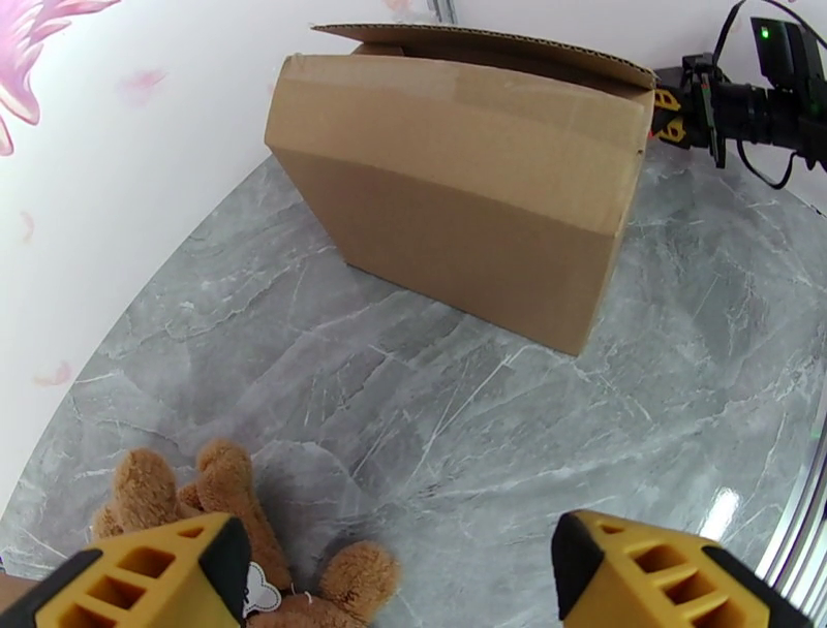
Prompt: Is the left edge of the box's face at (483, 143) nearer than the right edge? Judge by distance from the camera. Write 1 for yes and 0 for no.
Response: 0

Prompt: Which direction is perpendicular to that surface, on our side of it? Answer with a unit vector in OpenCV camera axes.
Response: x=-0.51, y=0.26, z=-0.82

